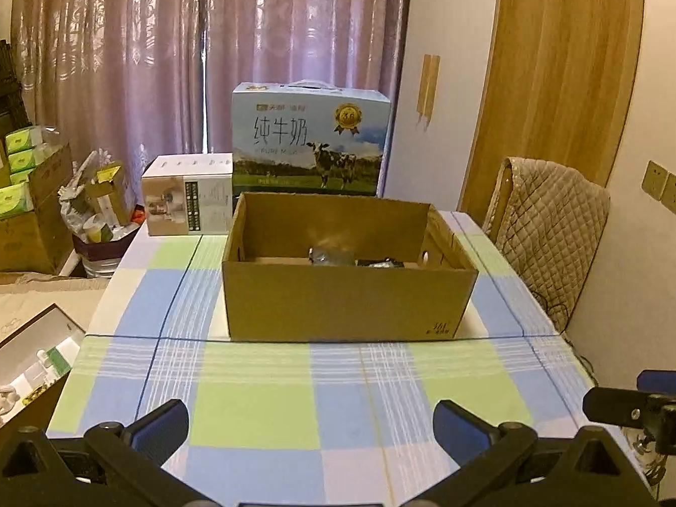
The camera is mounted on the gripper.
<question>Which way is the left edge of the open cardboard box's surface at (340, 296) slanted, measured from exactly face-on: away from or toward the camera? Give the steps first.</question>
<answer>Normal (right, down, forward): x=0.11, y=0.55, z=-0.83
Result: toward</answer>
